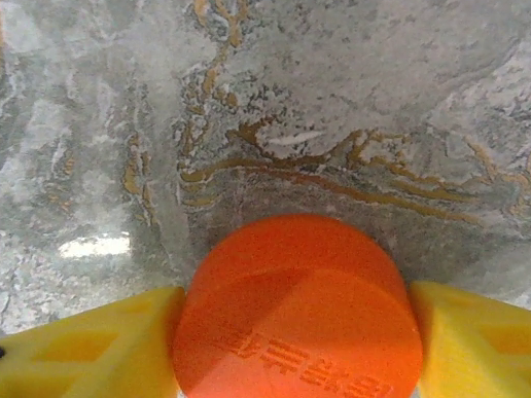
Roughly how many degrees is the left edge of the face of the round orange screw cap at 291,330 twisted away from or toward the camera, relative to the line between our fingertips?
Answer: Toward the camera by 1 degree
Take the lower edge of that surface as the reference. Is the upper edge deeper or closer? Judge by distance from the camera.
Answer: Closer
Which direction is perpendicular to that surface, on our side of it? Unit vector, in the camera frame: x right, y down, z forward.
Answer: x=-0.05, y=0.46, z=-0.89
